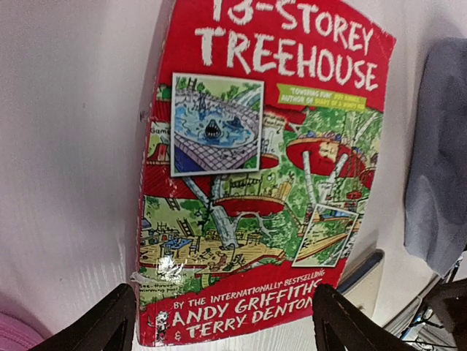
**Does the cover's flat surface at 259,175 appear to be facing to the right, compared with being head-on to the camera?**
yes

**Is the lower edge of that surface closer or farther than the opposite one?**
farther

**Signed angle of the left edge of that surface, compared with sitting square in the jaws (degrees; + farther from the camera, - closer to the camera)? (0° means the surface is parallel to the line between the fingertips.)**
-21

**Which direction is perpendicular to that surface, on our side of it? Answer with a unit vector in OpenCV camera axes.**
[0.38, 0.26, -0.89]

